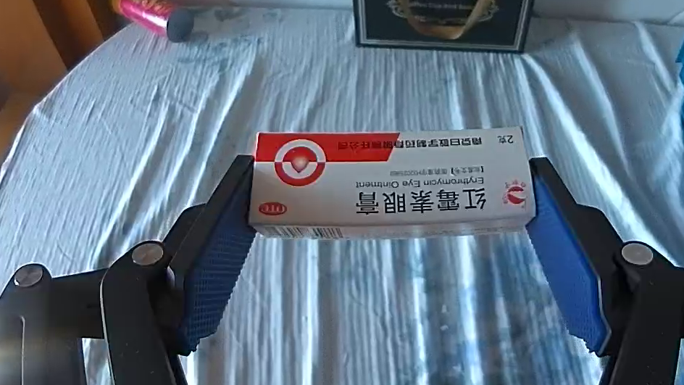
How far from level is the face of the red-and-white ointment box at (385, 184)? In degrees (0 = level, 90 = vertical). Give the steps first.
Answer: Normal (right, down, forward): [-0.11, -0.28, -0.95]
Up: [-0.10, -0.51, -0.86]
Result: 14 degrees
